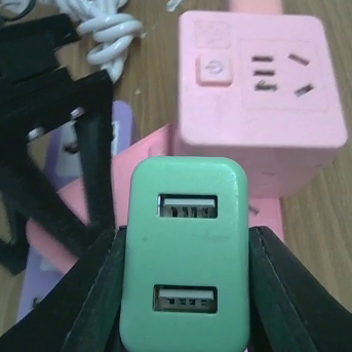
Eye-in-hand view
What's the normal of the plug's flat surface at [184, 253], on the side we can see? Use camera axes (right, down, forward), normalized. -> x=-0.05, y=-0.18, z=-0.98
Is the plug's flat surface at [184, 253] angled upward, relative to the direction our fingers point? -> yes
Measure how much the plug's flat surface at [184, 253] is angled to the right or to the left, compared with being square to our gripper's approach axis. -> 1° left
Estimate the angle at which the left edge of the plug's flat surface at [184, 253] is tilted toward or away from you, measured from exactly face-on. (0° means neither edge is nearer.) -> 1° away
